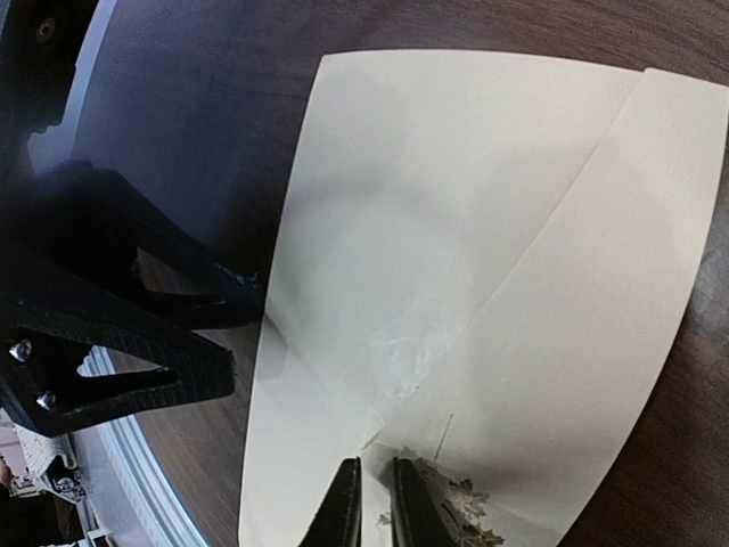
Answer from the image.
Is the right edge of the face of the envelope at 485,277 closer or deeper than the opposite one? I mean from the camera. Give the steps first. Normal (right, down, forward): x=-0.61, y=0.03, z=-0.79
Result: Closer.
